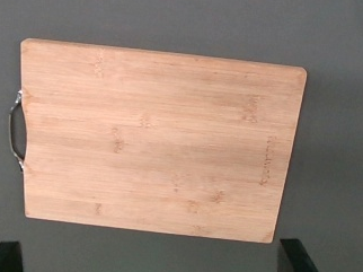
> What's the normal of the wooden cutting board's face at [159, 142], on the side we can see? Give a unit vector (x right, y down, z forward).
x=-0.04, y=0.40, z=-0.92
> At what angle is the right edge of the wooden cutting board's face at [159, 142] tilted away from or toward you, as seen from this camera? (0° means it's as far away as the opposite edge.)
toward me by 5 degrees
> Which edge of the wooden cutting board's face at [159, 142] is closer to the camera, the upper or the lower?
the upper edge
